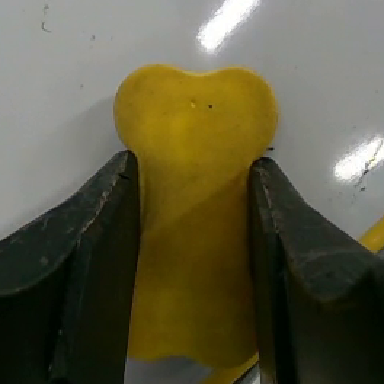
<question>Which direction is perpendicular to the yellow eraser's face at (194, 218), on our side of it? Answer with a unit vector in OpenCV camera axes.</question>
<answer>(-0.11, 0.09, -0.99)</answer>
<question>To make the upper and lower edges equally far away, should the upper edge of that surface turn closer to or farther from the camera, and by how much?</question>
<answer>turn it 8° farther from the camera</answer>
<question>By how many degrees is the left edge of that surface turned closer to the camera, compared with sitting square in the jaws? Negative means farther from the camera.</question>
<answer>-3</answer>
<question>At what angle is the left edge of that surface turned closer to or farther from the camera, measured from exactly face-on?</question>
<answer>6° farther</answer>
